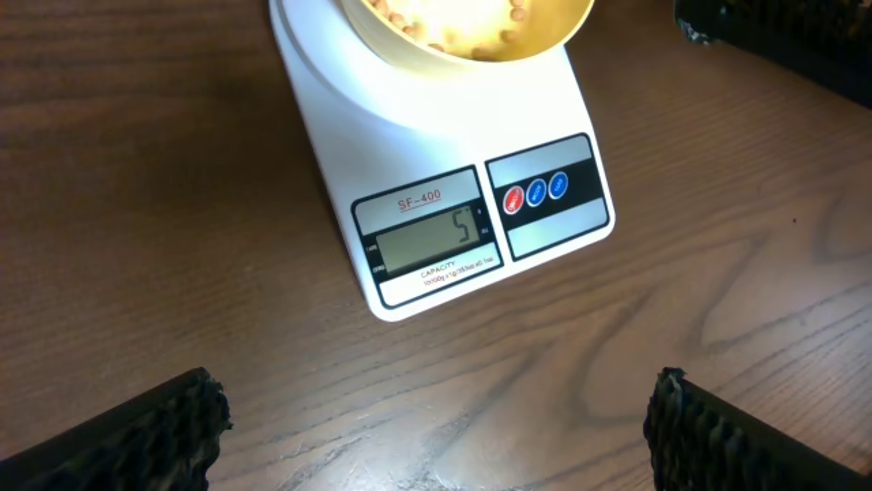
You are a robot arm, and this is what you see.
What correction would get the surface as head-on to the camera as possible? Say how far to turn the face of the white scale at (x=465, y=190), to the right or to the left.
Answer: turn it 22 degrees left
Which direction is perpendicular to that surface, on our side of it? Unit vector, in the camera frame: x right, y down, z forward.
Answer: (0.31, 0.00, -0.95)
